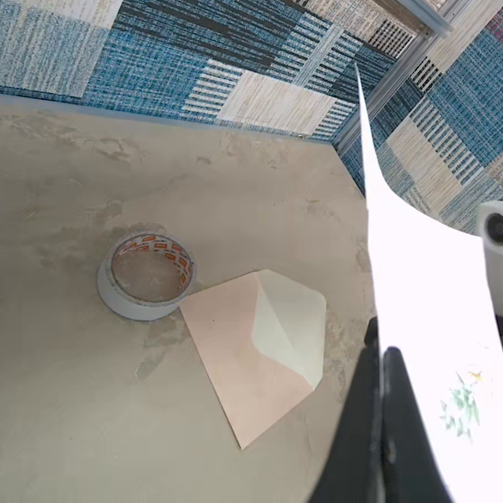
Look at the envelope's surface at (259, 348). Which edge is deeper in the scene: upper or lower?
Upper.
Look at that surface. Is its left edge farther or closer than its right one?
Closer.
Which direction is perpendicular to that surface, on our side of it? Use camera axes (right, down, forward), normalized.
[0.47, -0.55, -0.69]
